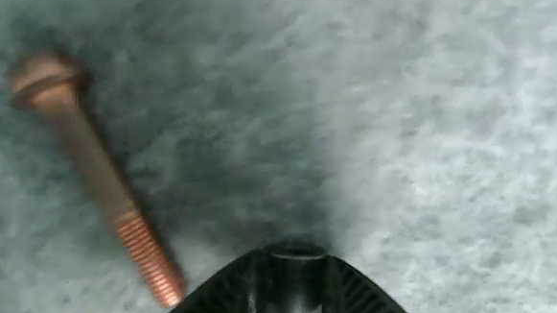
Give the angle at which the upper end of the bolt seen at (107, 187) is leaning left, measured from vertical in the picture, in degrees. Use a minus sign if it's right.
30

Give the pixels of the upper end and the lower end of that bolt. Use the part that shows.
(31, 55) and (176, 304)

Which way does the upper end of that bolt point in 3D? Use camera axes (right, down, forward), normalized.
x=-0.44, y=-0.89, z=-0.08

